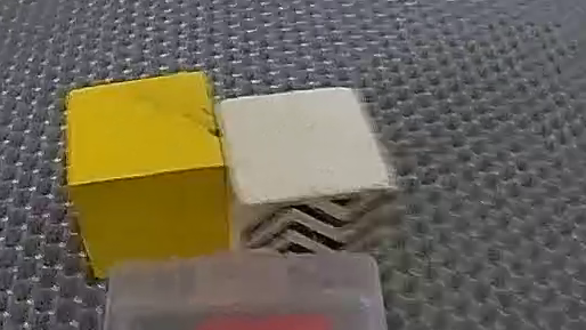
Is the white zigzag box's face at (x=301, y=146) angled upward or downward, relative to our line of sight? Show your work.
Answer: Normal (right, down, forward): x=0.01, y=-0.66, z=-0.75
Result: up
